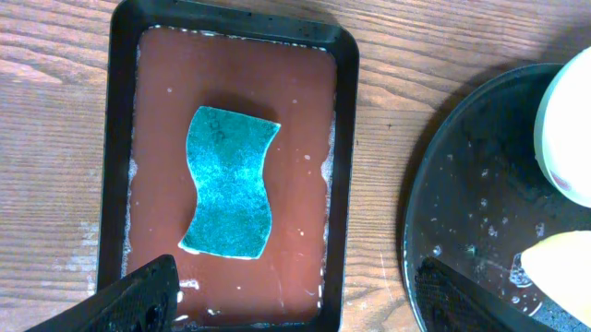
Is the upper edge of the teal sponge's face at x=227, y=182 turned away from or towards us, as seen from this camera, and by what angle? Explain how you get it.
Normal (right, down, forward): [0.09, 0.04, -1.00]
Result: 5° towards.
